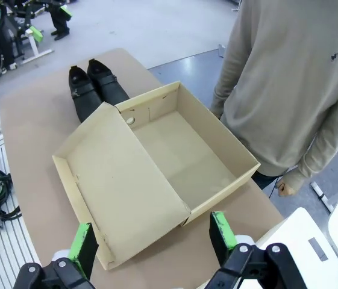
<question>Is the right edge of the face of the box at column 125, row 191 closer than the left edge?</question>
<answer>Yep.</answer>
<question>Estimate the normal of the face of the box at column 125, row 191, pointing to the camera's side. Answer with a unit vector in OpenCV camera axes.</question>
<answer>x=-0.40, y=-0.22, z=-0.89</answer>
